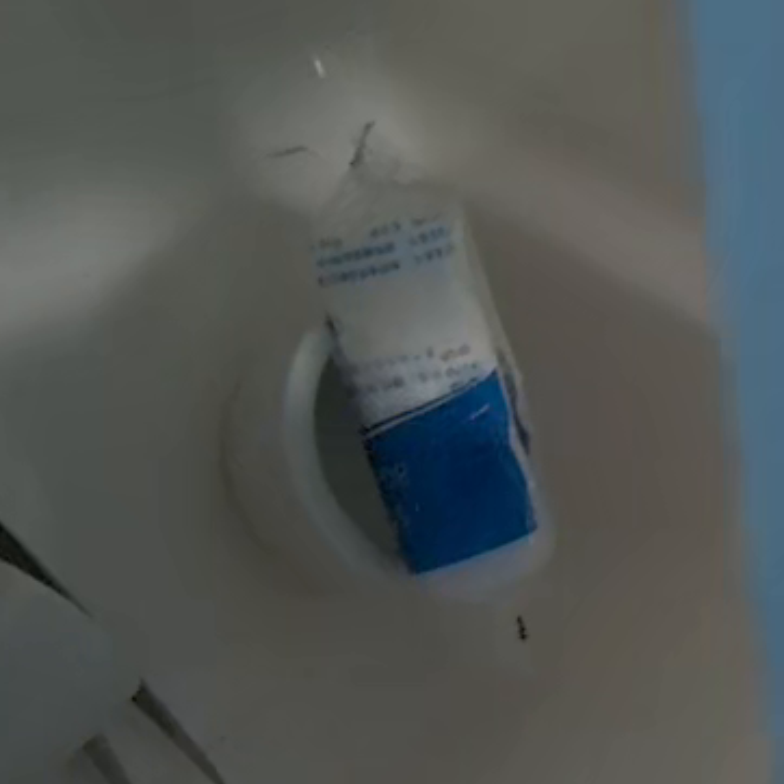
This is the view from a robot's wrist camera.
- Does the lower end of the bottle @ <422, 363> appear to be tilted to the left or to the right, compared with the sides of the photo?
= Right.
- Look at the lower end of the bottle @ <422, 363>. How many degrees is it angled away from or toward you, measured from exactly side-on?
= 5° away.
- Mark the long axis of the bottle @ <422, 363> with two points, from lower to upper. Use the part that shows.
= <487, 592> and <357, 132>
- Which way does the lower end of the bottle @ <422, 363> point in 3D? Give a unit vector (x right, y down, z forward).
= (0.28, 0.95, 0.10)
